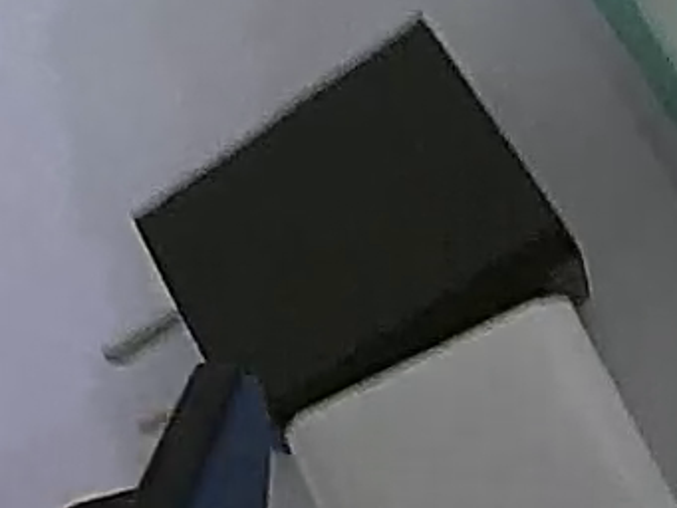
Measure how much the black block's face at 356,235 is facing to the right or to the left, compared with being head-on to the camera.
17° to the left

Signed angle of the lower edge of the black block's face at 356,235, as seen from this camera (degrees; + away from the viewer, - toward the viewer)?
-17

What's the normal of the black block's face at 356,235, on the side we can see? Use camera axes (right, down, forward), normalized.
[-0.30, -0.27, -0.92]

